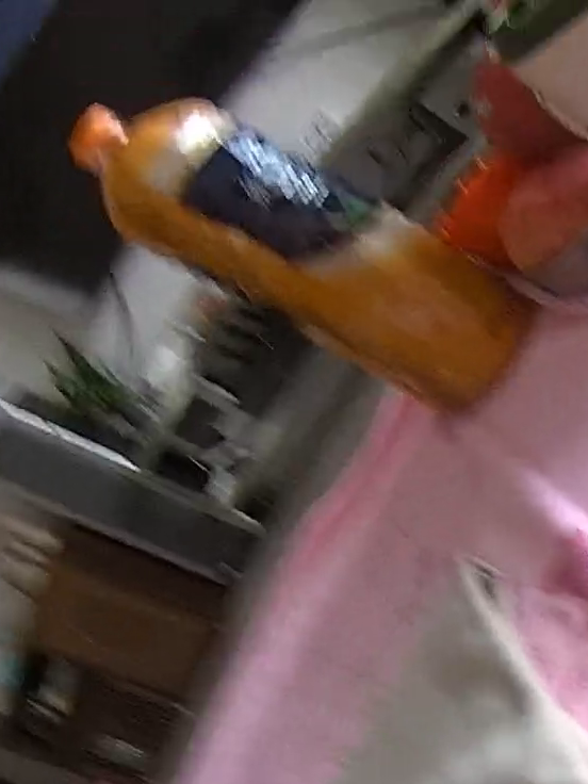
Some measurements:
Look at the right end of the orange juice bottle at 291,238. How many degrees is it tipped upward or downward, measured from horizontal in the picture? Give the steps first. Ends: right 504,371; left 75,126
Result: down by 30°
